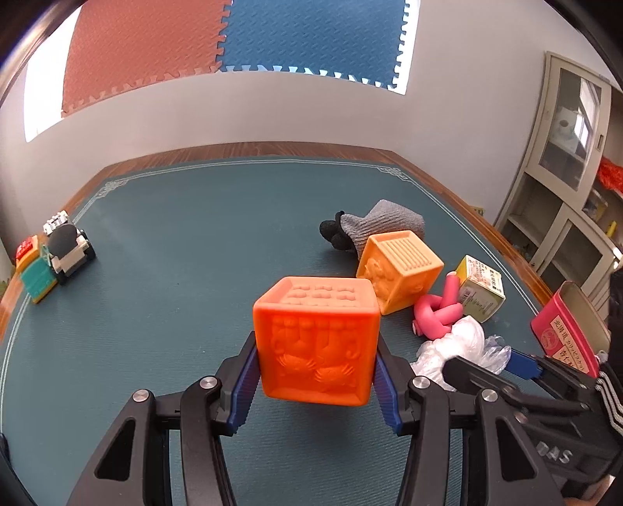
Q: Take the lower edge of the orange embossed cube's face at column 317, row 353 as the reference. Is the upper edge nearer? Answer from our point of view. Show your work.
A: Normal (right, down, forward): (-0.13, 0.11, -0.99)
Result: Yes.
